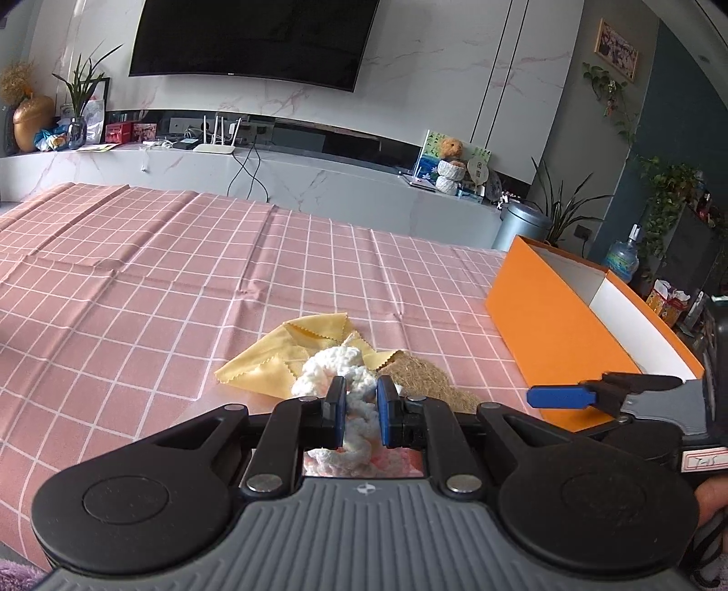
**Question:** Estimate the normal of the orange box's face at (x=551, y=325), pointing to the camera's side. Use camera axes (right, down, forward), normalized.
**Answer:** x=-0.97, y=-0.17, z=-0.16

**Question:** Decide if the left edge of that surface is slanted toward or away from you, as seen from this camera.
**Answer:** Away.

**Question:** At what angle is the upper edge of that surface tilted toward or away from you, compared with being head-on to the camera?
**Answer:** 12° away.

